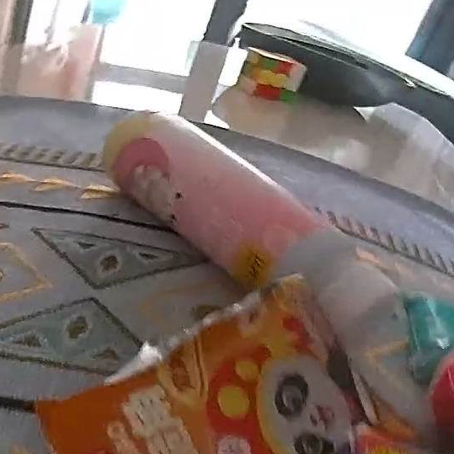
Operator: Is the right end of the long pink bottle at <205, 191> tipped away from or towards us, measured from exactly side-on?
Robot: towards us
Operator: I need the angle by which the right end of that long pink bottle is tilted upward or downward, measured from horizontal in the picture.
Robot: 37° downward
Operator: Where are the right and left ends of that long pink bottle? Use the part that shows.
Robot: <292, 262> and <114, 125>
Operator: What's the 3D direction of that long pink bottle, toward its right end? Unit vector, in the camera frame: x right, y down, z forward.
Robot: x=0.63, y=0.56, z=-0.54
